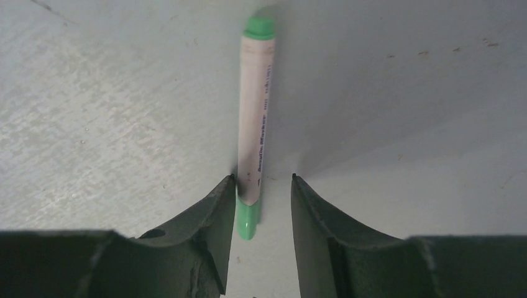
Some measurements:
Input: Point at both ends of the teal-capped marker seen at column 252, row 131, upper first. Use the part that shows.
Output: column 259, row 17 and column 246, row 239
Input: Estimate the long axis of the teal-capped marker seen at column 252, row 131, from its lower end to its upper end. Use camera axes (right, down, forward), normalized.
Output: x=0.07, y=-0.83, z=-0.55
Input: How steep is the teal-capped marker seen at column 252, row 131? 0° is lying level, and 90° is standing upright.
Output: 1°
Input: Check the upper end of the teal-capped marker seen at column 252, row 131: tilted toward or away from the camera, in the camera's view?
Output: toward the camera
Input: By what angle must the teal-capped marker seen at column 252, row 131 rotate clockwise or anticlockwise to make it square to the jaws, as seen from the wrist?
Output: turn it anticlockwise by 4°
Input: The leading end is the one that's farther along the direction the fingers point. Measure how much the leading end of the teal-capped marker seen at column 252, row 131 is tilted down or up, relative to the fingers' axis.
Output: up by 72°
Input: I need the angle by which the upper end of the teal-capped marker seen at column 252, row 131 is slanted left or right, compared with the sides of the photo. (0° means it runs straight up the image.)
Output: right by 3°
